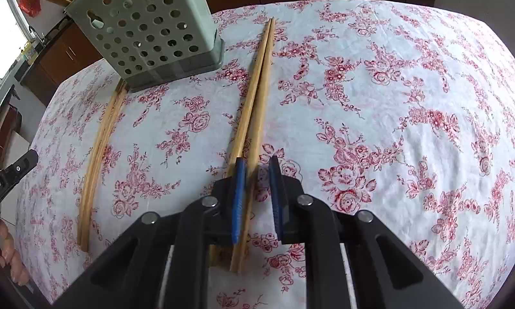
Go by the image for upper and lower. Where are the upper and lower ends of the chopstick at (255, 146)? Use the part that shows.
(272, 18) and (238, 273)
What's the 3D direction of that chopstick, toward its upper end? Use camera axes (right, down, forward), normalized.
[0.11, -0.92, 0.37]
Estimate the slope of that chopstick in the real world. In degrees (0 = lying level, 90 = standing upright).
1°
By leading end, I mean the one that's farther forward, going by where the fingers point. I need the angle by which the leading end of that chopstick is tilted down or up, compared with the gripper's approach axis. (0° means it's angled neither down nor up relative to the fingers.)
42° up
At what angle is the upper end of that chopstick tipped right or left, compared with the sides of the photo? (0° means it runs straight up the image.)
8° right
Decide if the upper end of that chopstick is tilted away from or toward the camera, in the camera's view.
away
